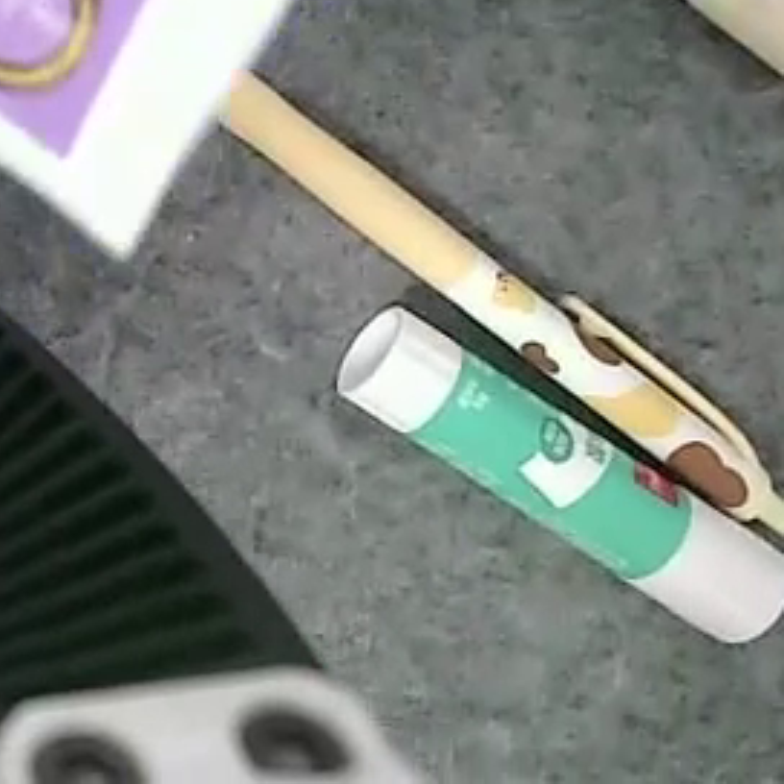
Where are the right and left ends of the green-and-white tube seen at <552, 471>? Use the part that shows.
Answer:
<781, 616> and <352, 345>
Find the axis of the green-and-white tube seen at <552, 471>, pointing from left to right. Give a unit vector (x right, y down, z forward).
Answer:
[0.79, 0.51, 0.34]
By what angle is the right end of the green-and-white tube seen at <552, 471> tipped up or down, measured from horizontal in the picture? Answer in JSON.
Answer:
{"direction": "down", "degrees": 32}
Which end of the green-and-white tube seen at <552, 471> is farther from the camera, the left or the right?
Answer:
right
